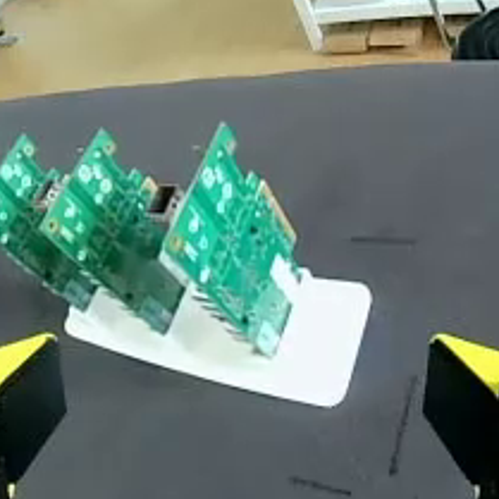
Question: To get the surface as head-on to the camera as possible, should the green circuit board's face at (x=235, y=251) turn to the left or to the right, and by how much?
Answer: Turn it left by 60 deg.

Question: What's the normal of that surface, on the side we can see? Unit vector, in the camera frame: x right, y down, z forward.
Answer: [0.87, 0.11, -0.48]

